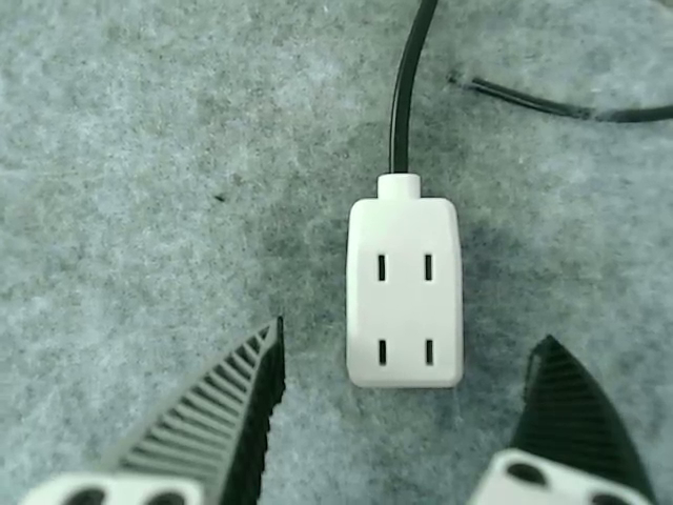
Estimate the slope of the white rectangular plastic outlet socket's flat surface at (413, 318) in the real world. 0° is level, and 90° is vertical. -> 5 degrees.
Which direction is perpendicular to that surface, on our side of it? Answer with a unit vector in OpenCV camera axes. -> (-0.07, -0.09, -0.99)
